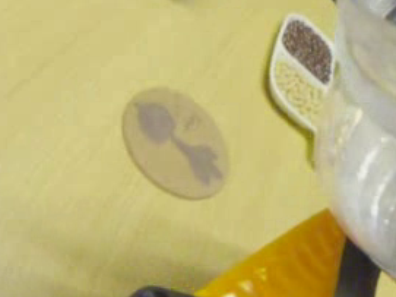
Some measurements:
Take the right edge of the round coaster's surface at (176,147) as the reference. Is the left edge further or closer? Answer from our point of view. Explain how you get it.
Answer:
Normal (right, down, forward): [0.56, -0.39, -0.73]
Result: Closer.
